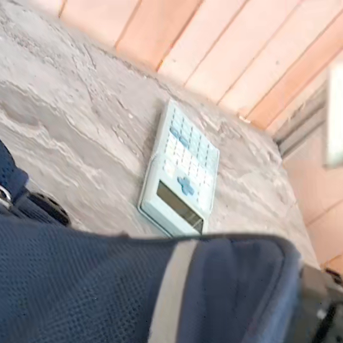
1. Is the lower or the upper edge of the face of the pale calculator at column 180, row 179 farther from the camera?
The upper edge
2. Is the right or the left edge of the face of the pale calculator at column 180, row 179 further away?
The right edge
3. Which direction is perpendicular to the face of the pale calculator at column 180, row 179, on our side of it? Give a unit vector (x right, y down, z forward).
[0.63, -0.58, -0.52]
